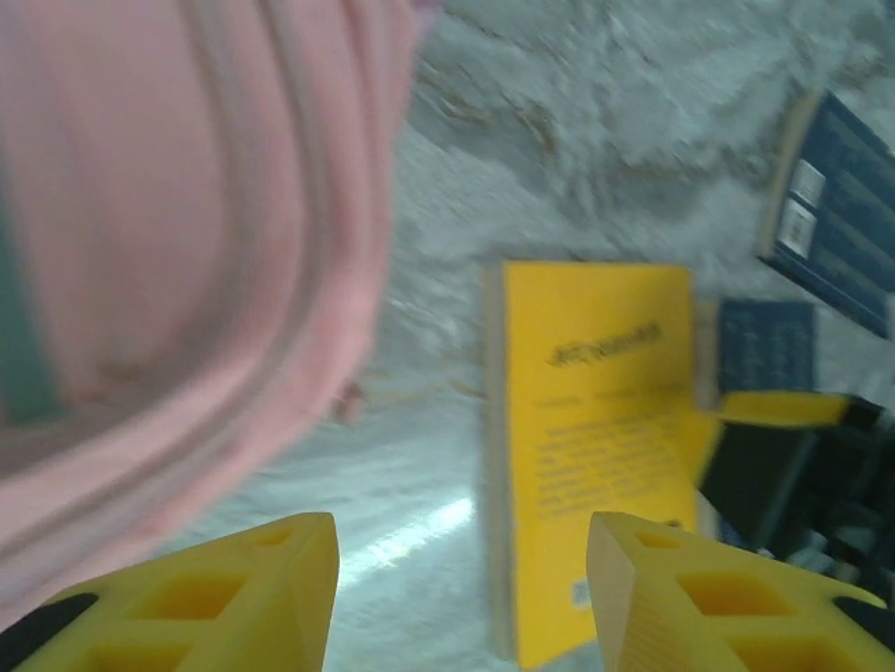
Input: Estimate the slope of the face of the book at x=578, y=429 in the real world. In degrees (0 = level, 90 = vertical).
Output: 2°
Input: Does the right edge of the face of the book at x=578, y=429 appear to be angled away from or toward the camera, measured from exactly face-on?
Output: away
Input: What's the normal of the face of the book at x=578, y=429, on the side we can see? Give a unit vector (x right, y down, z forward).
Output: [0.47, 0.01, -0.88]
